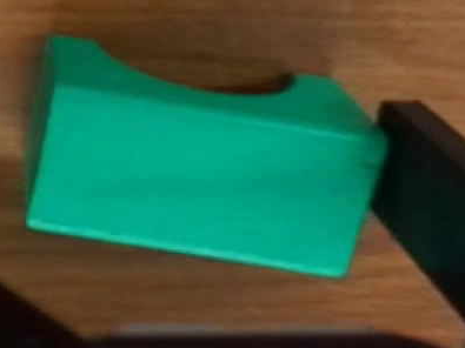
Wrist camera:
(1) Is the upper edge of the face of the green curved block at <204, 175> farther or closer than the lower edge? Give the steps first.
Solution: Normal (right, down, forward): [0.21, 0.37, -0.91]
Result: Closer.
